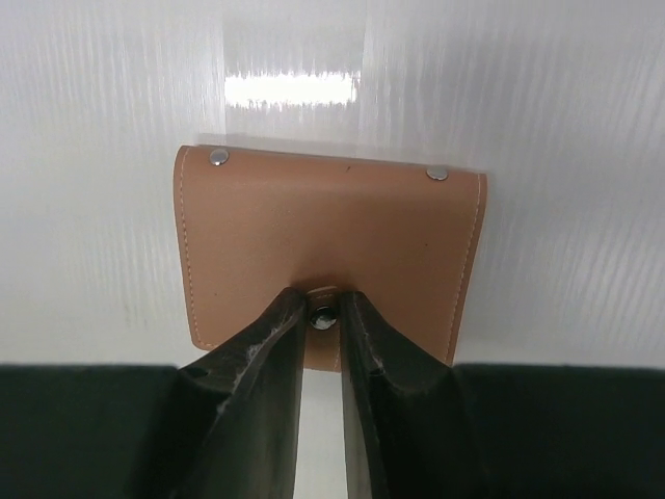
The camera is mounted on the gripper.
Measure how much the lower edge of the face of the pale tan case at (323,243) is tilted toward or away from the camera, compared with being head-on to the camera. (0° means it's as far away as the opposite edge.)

19° away.

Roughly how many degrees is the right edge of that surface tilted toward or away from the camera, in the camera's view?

6° toward.

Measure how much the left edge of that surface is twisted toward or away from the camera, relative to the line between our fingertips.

4° away.

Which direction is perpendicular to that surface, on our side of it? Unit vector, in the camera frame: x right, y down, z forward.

[-0.07, 0.34, -0.94]

